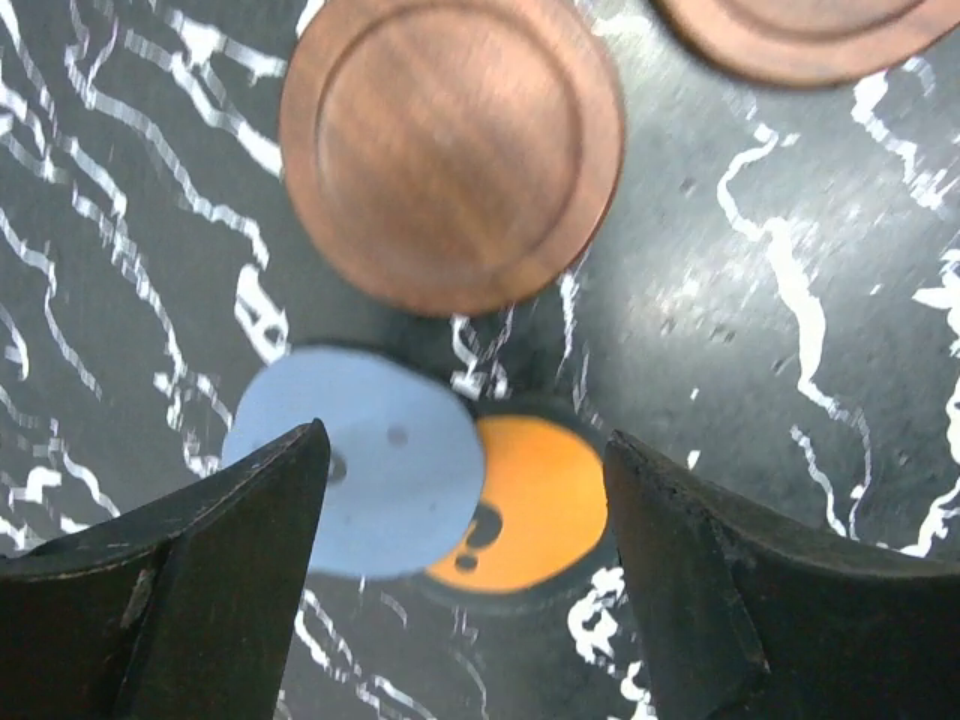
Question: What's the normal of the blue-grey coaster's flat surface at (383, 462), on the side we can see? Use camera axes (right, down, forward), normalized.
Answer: (-0.10, 0.29, -0.95)

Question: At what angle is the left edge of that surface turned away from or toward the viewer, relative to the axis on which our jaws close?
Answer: 6 degrees away from the viewer.

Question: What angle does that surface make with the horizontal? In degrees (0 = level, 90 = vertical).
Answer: 4 degrees.

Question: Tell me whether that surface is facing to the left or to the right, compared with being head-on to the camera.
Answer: To the left.

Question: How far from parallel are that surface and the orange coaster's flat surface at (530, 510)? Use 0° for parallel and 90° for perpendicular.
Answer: 4 degrees.

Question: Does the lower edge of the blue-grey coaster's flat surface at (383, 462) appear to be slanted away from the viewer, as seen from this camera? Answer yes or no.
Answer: Yes.

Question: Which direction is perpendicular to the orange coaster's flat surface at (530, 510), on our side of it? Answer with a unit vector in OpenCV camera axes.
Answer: (-0.06, 0.35, -0.94)

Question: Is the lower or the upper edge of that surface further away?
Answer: The lower edge.

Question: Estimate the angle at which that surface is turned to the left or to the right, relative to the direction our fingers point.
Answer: 5 degrees to the left.

